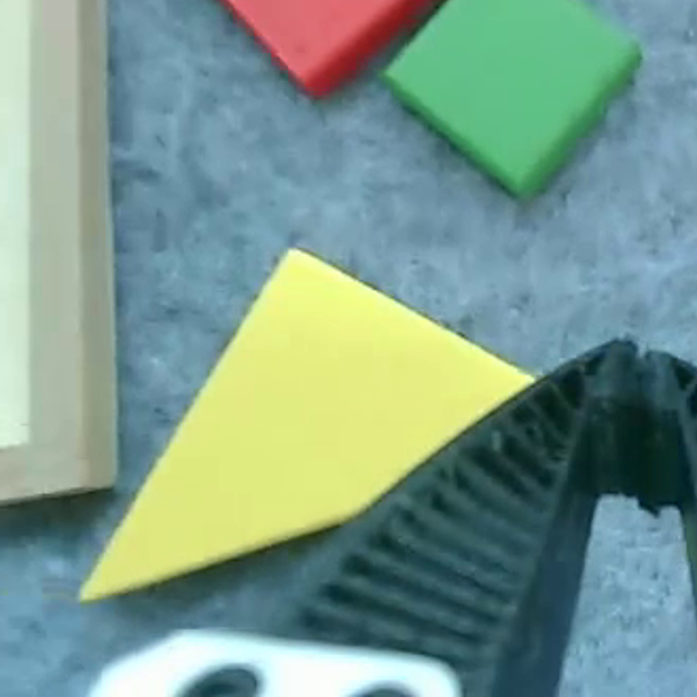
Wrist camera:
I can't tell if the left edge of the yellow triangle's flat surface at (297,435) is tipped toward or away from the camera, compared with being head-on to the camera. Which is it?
Away
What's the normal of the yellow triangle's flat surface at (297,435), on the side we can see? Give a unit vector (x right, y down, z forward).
[-0.37, -0.09, -0.93]
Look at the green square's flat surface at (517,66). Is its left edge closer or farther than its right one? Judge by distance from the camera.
Farther
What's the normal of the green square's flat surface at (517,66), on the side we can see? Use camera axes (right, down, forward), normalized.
[-0.38, -0.06, -0.92]
